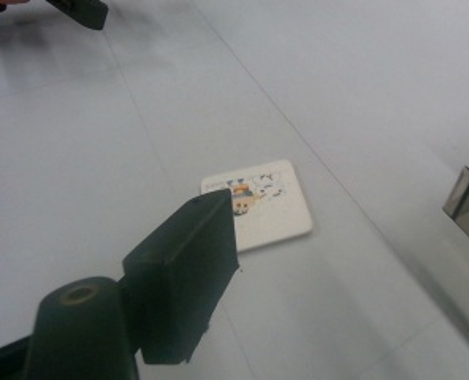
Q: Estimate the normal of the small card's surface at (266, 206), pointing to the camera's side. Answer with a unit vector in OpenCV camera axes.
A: (-0.17, -0.61, -0.77)
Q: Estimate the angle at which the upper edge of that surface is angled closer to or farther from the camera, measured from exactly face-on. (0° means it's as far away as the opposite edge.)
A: 35 degrees farther from the camera
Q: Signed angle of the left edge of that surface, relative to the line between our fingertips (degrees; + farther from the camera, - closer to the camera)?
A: -3
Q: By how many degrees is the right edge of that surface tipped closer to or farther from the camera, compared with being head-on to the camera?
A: 7 degrees closer to the camera
